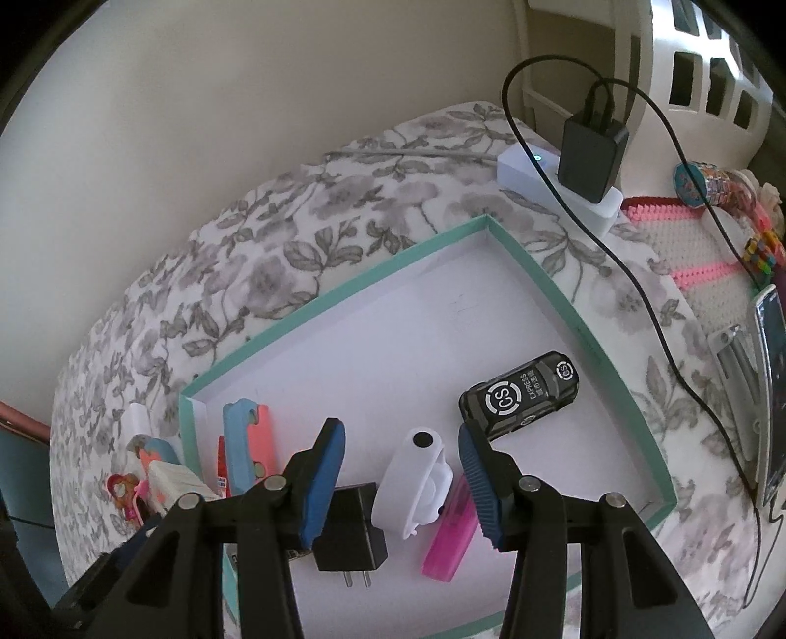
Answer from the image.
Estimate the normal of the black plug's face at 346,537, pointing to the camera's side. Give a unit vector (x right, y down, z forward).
(-0.24, -0.34, -0.91)
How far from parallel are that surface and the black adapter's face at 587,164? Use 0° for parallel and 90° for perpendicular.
87°
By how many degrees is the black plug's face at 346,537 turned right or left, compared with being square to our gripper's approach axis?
15° left
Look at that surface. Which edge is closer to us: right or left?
right
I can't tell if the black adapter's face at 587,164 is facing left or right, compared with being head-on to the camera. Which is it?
left
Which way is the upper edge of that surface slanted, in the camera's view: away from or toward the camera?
toward
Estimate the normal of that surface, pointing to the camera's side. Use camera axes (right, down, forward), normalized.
(-0.66, 0.74, -0.16)
